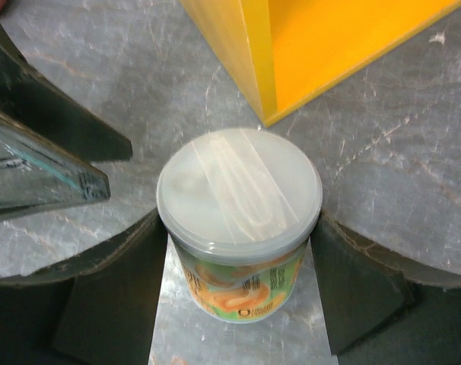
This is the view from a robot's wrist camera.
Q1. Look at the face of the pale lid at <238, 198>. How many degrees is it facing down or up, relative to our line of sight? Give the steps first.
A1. Normal (right, down, forward): (-0.08, -0.63, -0.77)
Result: Up by 36°.

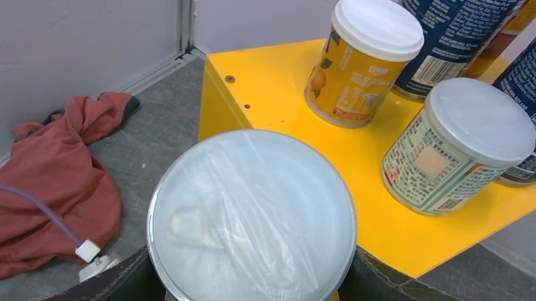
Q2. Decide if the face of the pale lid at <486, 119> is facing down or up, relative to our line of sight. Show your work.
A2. Normal (right, down, forward): (0.21, -0.63, -0.75)
Result: Up.

